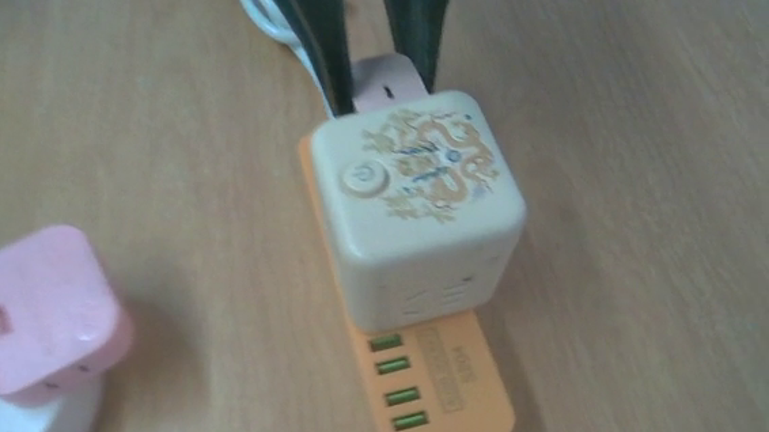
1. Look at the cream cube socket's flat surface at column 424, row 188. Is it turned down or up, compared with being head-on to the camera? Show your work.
Normal (right, down, forward): [0.00, -0.54, -0.84]
Result: Up
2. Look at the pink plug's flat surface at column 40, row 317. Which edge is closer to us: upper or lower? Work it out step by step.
Normal (right, down, forward): [0.01, -0.59, -0.81]
Result: The lower edge
